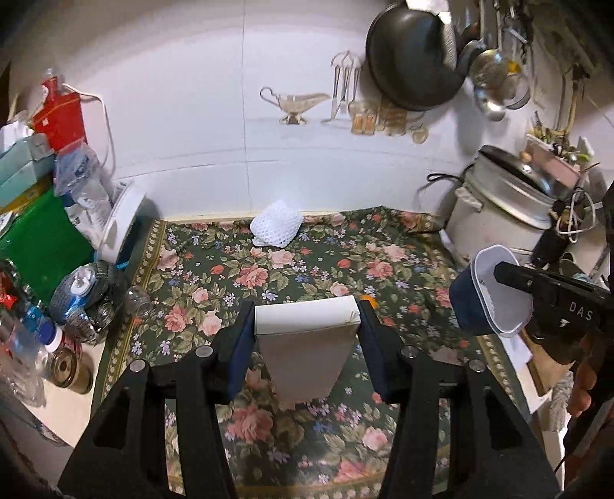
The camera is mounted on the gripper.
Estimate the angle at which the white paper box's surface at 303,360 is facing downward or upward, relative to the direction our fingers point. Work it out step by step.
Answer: Normal (right, down, forward): (0.13, 0.68, -0.73)
Fingers: (-0.01, -0.27, 0.96)
Result: Downward by 27 degrees.
